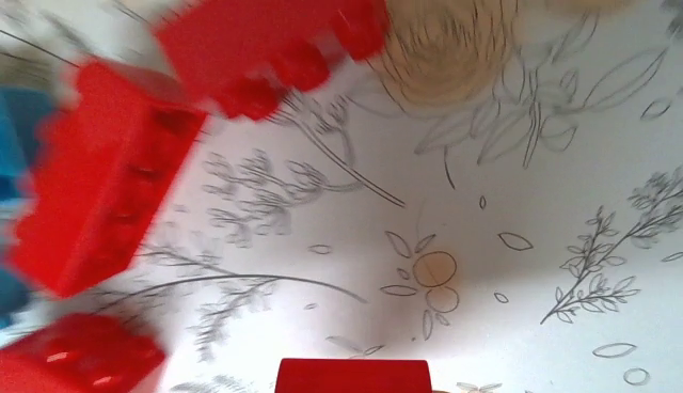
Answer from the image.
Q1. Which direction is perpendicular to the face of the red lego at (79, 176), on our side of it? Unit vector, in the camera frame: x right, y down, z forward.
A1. [-0.21, 0.11, -0.97]

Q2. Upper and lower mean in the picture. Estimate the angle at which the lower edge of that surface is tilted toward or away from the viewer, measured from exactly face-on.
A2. Away from the viewer by 8°.

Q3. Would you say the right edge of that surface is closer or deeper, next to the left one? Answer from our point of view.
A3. Closer.

